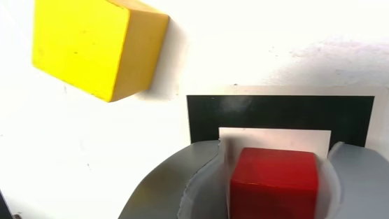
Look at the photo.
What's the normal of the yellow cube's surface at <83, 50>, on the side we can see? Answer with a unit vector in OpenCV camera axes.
[-0.30, 0.25, -0.92]
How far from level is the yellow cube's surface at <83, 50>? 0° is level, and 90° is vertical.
1°
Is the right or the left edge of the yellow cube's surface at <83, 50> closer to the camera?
the right edge
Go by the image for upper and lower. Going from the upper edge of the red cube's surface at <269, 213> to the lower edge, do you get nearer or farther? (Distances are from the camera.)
farther
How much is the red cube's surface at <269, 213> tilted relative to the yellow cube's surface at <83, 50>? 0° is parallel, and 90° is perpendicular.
5°
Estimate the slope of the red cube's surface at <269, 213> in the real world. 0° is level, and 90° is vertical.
4°
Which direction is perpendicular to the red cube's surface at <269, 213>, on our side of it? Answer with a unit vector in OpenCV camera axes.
[-0.32, 0.17, -0.93]
